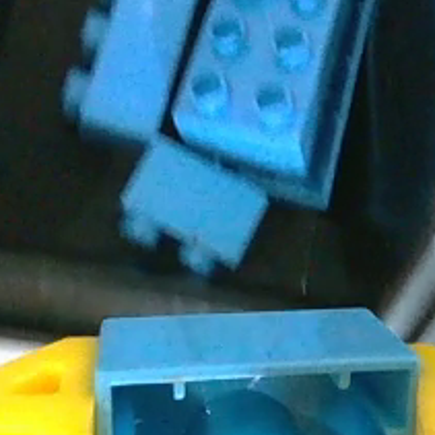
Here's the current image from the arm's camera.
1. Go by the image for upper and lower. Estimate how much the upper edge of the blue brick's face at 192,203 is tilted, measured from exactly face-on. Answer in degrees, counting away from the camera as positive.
3
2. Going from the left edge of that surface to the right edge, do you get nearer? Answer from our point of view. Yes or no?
no
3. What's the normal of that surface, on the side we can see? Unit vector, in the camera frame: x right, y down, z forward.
(0.18, -0.04, -0.98)
